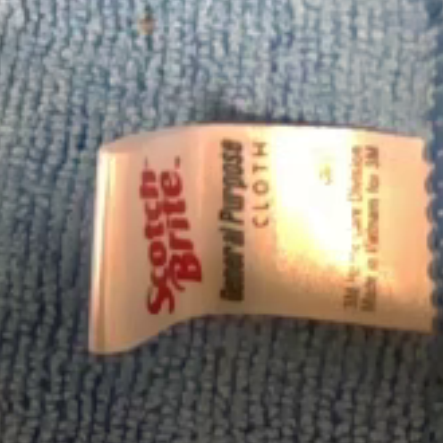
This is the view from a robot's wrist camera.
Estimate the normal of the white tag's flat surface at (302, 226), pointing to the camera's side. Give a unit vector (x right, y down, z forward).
(-0.10, 0.12, -0.99)
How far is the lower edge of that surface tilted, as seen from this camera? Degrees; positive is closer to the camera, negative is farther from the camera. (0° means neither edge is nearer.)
-7
